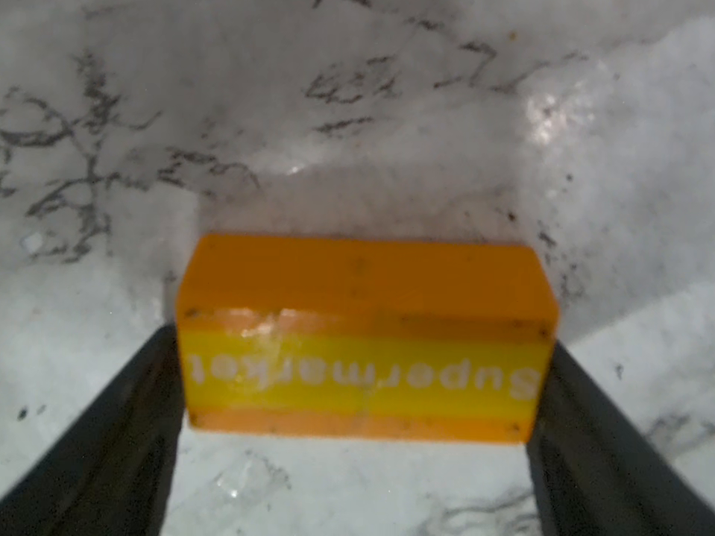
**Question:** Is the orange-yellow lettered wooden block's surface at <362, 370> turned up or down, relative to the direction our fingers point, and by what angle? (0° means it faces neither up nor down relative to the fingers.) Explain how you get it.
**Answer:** Normal (right, down, forward): [-0.02, 0.63, -0.77]
Fingers: [-0.01, -0.73, 0.68]
Result: 8° up

